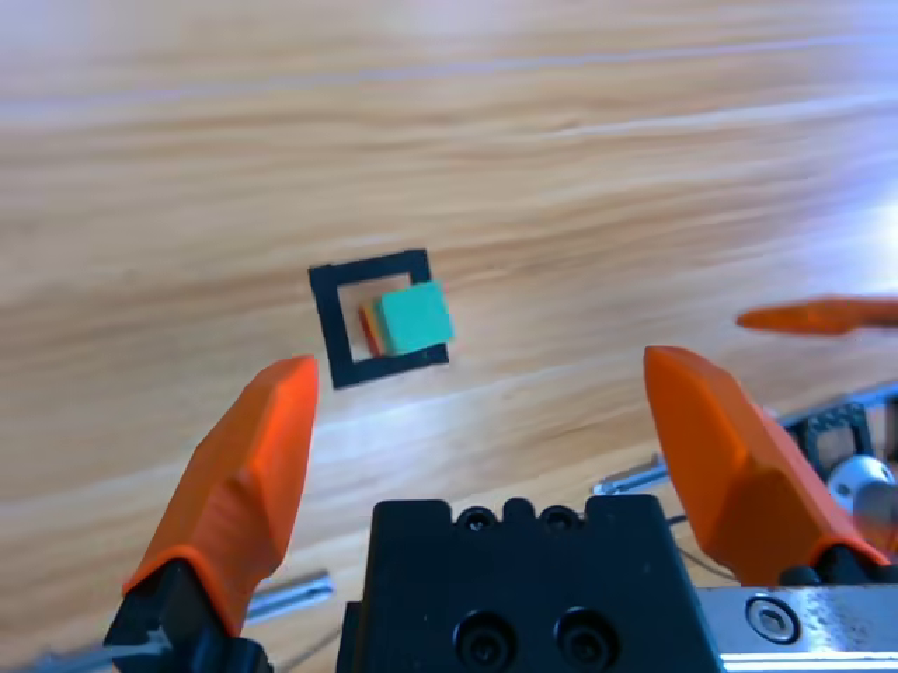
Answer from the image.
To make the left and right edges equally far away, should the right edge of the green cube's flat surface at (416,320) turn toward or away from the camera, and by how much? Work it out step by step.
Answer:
Normal (right, down, forward): (0.34, 0.02, -0.94)
Result: Turn it 16 deg toward the camera.
